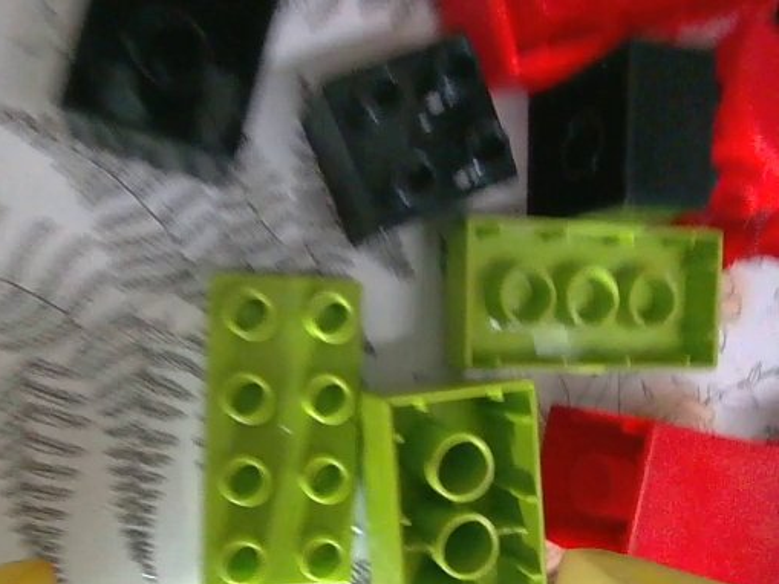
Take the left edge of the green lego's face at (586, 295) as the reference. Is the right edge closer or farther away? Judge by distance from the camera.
farther away
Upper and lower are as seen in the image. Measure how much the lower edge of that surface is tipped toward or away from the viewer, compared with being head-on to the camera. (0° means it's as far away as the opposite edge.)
away by 2 deg
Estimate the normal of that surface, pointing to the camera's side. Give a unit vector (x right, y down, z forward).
(0.30, 0.01, -0.95)
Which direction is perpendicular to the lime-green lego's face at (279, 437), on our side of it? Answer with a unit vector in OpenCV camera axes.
(0.30, -0.11, -0.95)
